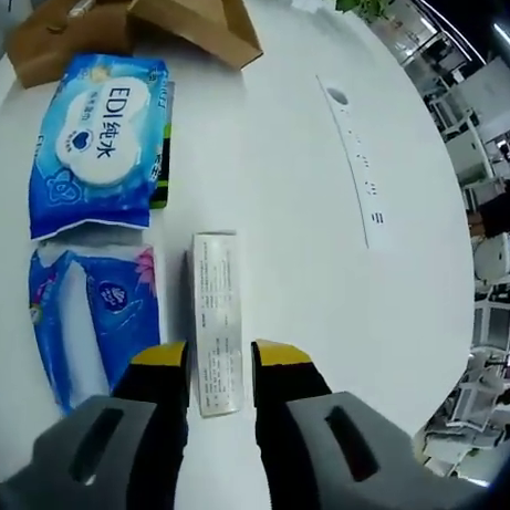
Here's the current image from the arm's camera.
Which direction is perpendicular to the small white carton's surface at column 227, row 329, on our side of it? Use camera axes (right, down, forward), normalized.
[0.47, -0.13, -0.87]
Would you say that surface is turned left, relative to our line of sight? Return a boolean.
False
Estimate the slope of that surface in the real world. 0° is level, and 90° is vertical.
5 deg.
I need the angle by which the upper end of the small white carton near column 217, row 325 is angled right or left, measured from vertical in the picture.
Left by 3 deg.
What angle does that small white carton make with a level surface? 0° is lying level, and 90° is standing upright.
0 deg.
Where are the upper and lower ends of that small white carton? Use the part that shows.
column 213, row 232 and column 222, row 417
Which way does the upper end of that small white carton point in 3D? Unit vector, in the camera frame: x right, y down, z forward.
[-0.07, -0.99, 0.11]
